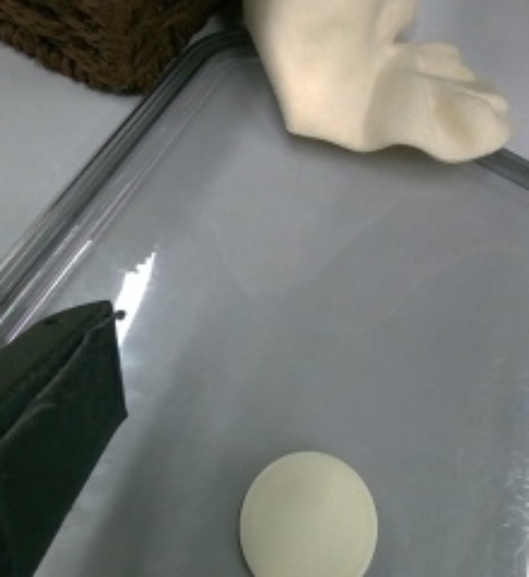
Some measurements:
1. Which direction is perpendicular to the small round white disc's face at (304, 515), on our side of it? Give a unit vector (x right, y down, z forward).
x=0.17, y=-0.40, z=-0.90
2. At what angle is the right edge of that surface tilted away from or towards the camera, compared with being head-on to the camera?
14 degrees away from the camera.
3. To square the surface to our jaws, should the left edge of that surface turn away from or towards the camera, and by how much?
Turn it 14 degrees away from the camera.
